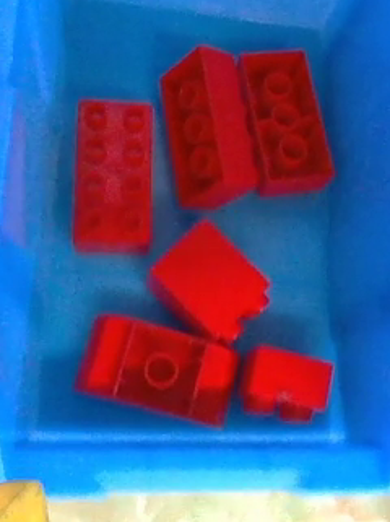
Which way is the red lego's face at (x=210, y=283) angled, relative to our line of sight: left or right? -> right
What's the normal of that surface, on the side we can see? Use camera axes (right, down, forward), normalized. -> (0.14, -0.23, -0.96)
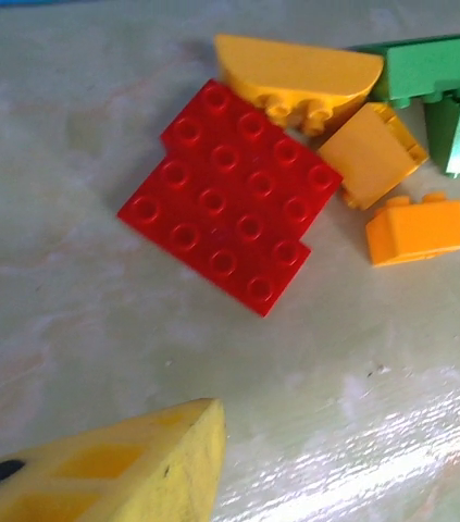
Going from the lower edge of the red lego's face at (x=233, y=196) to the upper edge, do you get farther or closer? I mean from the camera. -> farther
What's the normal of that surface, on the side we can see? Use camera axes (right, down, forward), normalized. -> (-0.04, -0.11, -0.99)
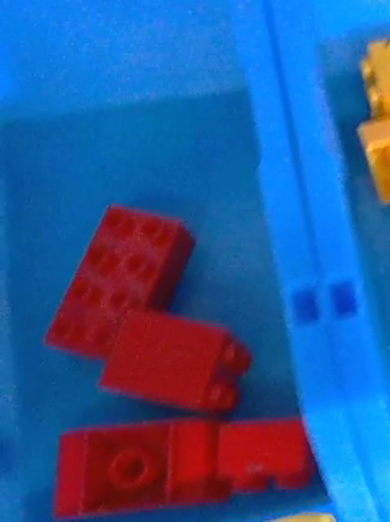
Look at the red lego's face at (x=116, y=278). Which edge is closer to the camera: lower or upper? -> the lower edge
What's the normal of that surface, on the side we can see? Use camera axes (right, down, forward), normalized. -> (-0.33, -0.37, -0.87)
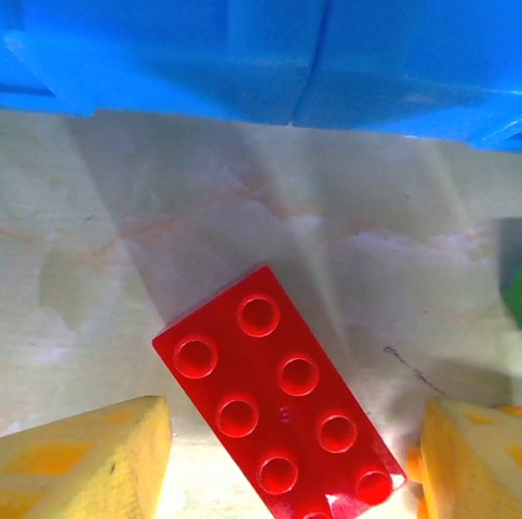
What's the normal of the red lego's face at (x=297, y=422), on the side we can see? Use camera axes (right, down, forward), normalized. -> (0.05, 0.03, -1.00)
